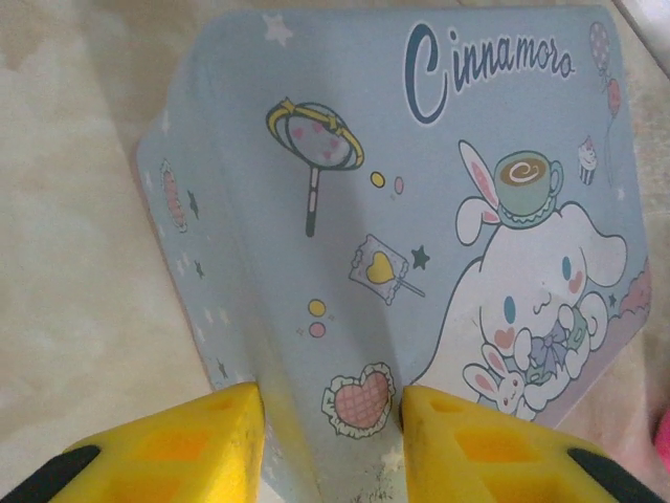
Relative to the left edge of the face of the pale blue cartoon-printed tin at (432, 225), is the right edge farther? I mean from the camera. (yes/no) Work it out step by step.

Normal (right, down, forward): x=0.57, y=0.00, z=-0.82
Result: Yes.

